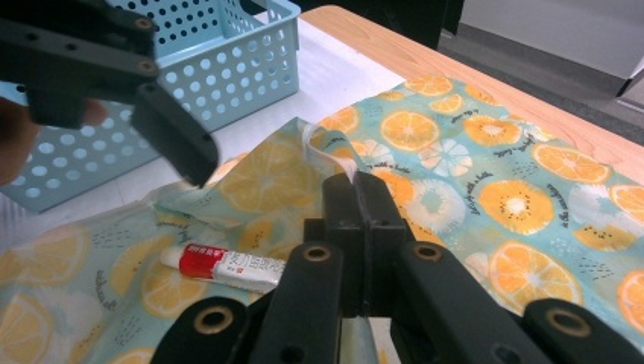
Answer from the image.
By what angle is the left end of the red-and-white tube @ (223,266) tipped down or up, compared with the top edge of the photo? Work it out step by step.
Ends: left (161,253); right (281,279)
Result: 12 deg up
